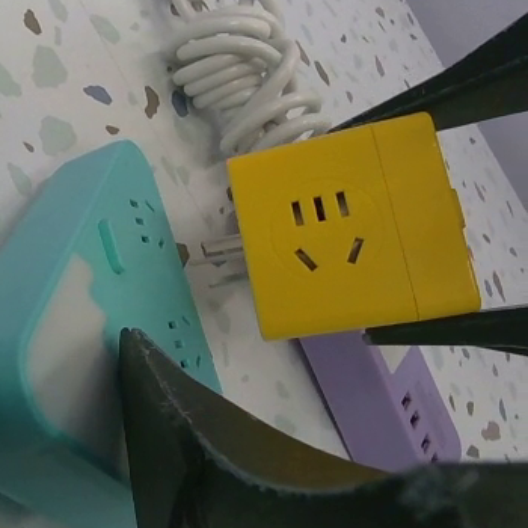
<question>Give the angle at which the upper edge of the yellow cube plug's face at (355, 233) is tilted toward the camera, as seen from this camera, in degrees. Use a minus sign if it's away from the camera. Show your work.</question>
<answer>Normal (right, down, forward): x=-0.08, y=-0.07, z=-0.99
Result: -7</answer>
